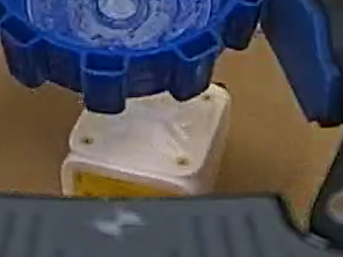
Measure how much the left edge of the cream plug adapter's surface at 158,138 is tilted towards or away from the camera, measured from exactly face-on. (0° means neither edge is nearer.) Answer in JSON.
{"direction": "none", "degrees": 0}
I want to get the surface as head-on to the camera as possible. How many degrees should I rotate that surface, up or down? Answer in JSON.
{"turn": "down", "degrees": 39}
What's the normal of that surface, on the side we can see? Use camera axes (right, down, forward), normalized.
[0.01, -0.63, -0.77]
